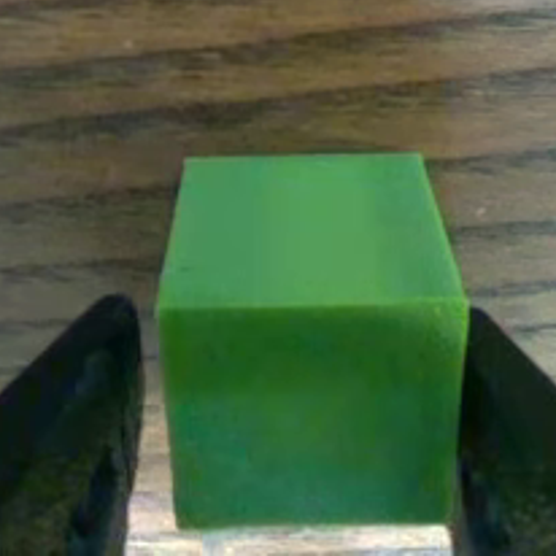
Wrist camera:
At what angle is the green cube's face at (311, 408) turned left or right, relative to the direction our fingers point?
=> 2° right
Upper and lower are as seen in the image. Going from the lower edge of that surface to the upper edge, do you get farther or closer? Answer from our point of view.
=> closer
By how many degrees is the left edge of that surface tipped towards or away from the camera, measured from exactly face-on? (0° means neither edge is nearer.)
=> 4° towards
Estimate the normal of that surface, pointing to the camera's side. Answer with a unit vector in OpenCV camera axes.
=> x=0.02, y=0.48, z=-0.88
